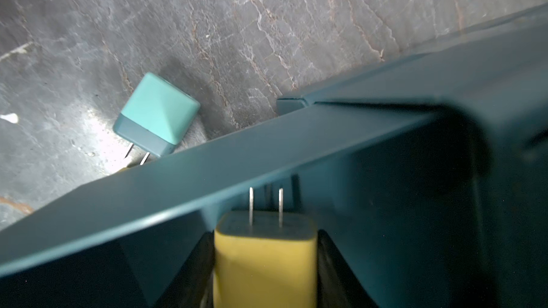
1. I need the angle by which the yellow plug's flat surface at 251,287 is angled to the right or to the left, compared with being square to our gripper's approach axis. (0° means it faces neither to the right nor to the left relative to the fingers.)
4° to the left
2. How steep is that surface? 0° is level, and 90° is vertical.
18°
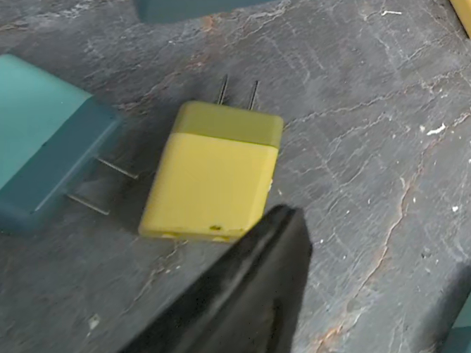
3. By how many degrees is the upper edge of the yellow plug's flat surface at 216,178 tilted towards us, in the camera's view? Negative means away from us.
-7
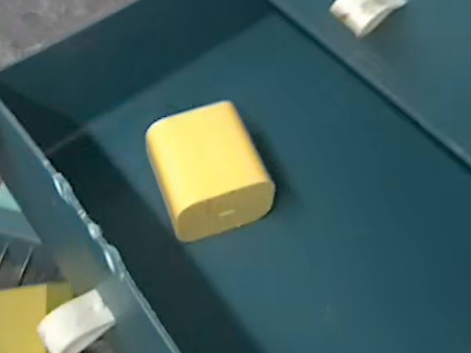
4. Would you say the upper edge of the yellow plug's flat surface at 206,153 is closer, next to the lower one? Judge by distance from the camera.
no
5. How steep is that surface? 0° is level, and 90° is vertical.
5°
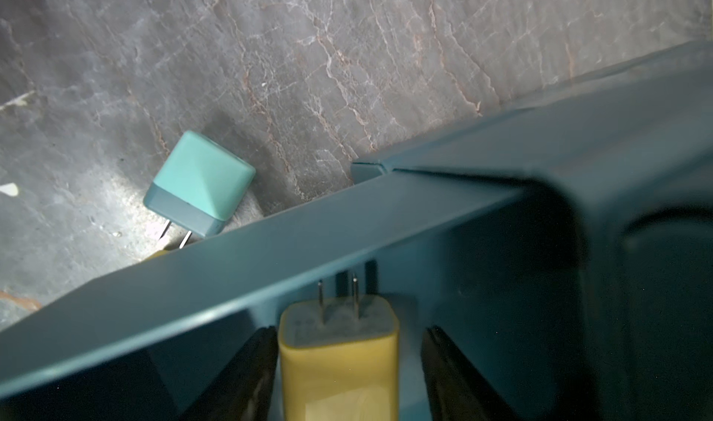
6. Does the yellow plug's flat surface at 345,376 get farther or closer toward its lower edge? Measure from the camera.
farther
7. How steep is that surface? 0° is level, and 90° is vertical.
4°
